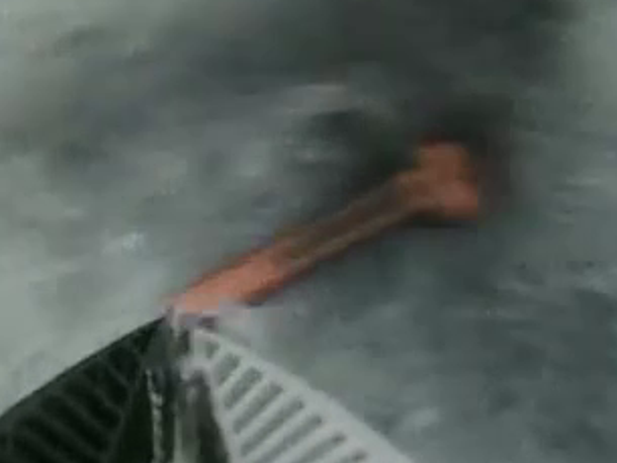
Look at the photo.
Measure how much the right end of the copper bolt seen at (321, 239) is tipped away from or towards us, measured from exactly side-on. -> Towards us by 15 degrees.
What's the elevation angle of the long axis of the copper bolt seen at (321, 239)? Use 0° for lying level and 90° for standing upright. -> 3 degrees.
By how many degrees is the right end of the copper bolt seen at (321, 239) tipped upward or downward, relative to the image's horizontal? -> Upward by 26 degrees.
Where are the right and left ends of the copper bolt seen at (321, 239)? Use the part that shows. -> (476, 164) and (170, 312)
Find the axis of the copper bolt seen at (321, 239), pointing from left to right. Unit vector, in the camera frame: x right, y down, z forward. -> [0.86, -0.43, -0.26]
